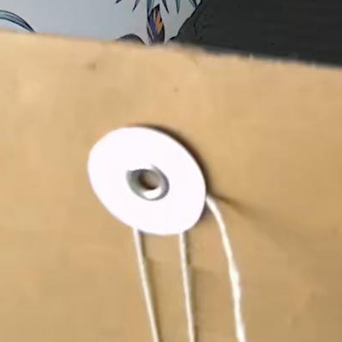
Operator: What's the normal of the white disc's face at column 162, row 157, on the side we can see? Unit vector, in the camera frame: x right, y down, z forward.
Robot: [-0.33, 0.56, -0.76]
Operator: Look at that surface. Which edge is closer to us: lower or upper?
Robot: Upper.
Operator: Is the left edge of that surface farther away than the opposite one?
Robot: Yes.
